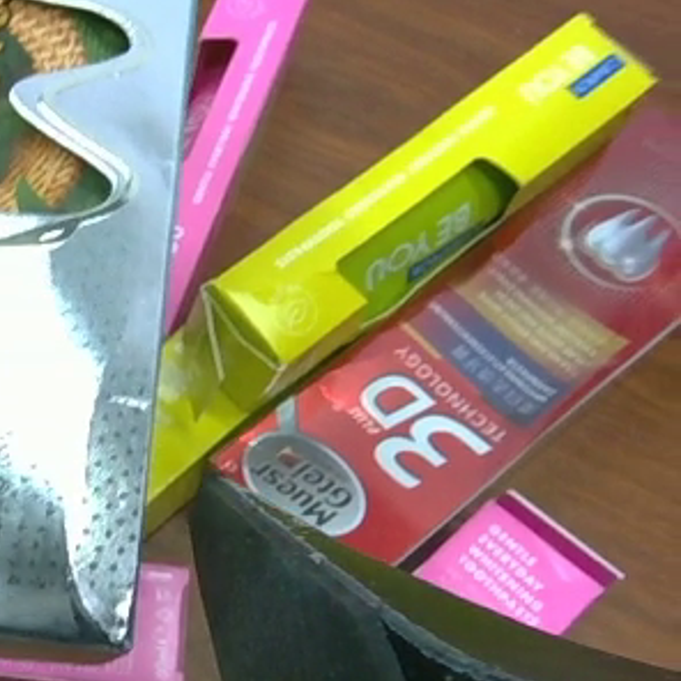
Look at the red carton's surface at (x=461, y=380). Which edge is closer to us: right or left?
the left edge

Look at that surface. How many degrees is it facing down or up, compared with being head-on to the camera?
up by 26 degrees

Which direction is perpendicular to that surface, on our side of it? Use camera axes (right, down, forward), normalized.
(0.19, -0.46, -0.87)

